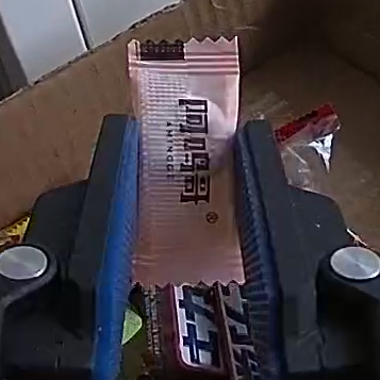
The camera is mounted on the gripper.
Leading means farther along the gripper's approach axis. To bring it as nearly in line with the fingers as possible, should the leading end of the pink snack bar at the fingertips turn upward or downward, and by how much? turn it down by 57 degrees
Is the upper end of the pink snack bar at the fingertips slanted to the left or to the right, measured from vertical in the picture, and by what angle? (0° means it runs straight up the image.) 0 degrees
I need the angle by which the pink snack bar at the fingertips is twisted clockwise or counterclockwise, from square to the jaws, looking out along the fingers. 0 degrees
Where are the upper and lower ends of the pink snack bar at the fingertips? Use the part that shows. (185, 39) and (185, 286)
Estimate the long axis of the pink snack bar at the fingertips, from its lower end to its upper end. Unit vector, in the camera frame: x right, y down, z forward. (0.00, -1.00, -0.02)
